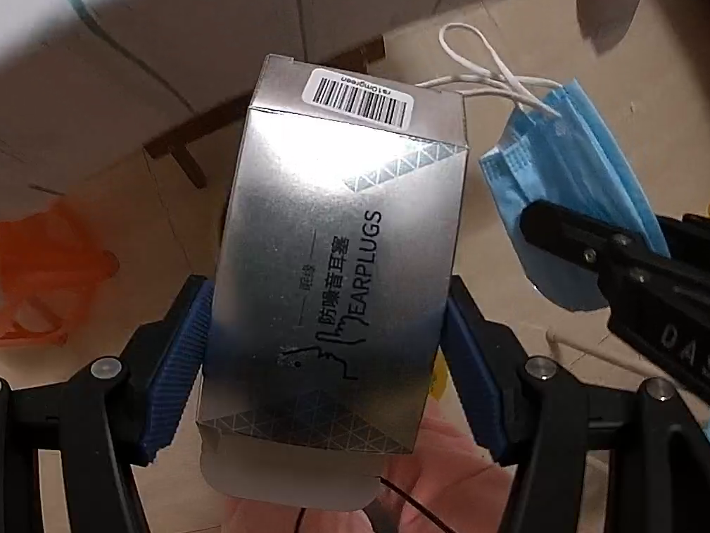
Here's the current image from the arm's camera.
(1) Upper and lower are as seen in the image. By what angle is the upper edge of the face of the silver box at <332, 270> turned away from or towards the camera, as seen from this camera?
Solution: Towards the camera by 3°
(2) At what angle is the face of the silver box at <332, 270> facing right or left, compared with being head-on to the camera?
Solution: Right by 4°
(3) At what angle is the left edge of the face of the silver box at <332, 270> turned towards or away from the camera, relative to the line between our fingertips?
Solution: Towards the camera by 3°
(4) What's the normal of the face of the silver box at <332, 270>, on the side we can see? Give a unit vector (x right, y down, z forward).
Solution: [0.12, 0.05, -0.99]
